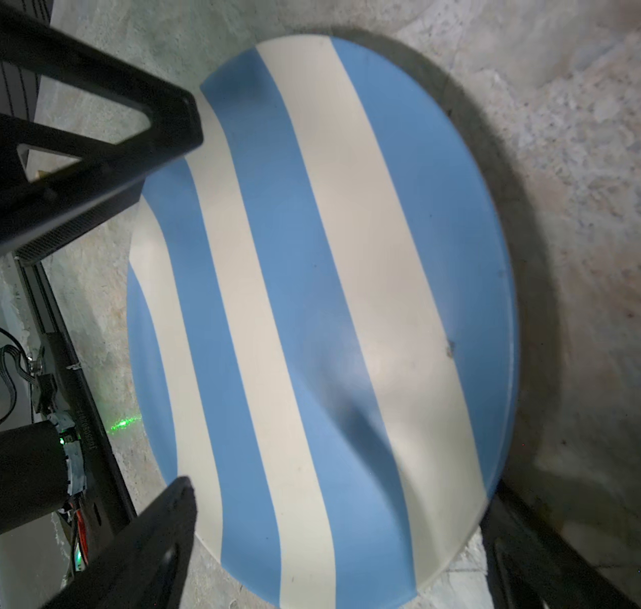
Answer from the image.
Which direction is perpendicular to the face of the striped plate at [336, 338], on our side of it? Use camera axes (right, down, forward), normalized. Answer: [-0.62, 0.06, -0.78]
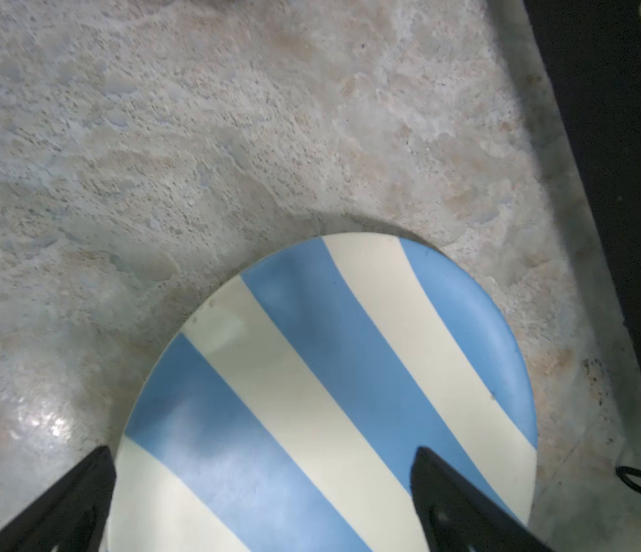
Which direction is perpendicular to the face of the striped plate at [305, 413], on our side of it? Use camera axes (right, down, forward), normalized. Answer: [0.43, 0.03, -0.90]
